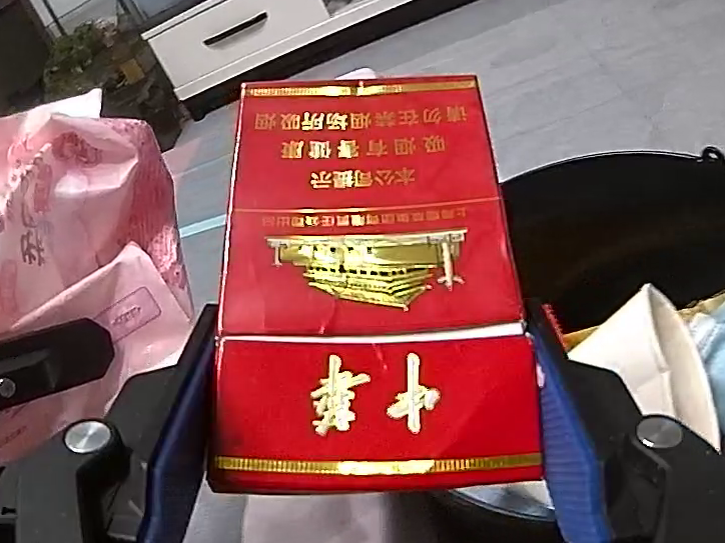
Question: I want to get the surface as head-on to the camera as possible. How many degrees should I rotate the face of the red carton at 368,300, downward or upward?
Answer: turn it 25° downward

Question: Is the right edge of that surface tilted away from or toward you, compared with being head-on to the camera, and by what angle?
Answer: 2° toward me

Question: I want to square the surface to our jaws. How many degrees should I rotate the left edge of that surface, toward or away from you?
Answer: turn it 1° toward me

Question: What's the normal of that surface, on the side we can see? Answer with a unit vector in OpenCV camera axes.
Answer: x=-0.04, y=-0.46, z=-0.89

